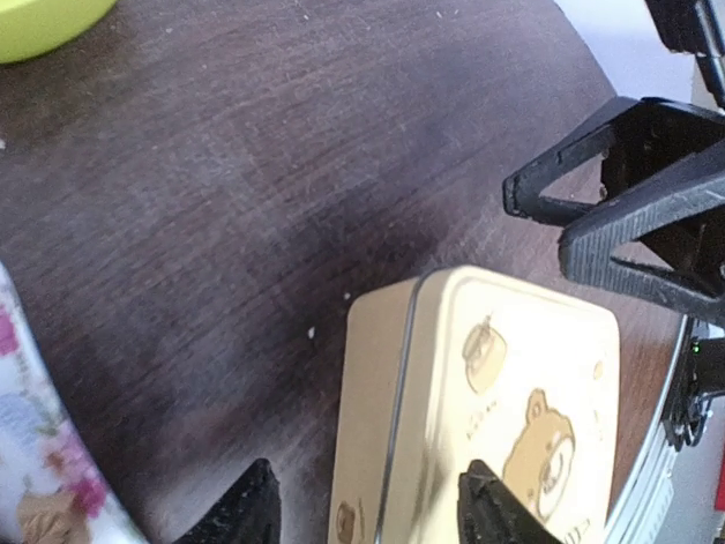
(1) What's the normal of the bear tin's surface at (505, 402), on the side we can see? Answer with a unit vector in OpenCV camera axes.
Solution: x=0.47, y=-0.14, z=-0.87
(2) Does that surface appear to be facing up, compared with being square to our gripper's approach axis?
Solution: yes
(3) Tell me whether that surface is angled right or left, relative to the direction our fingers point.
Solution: right
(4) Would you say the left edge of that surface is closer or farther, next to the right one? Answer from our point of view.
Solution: closer
